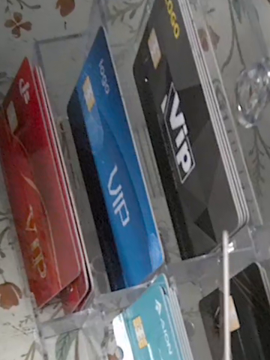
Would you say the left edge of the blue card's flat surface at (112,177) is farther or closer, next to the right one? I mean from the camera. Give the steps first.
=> Normal (right, down, forward): [-0.90, 0.05, -0.43]
Result: farther
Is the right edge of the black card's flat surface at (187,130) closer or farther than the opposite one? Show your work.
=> Normal (right, down, forward): [-0.91, 0.09, -0.42]
Result: closer
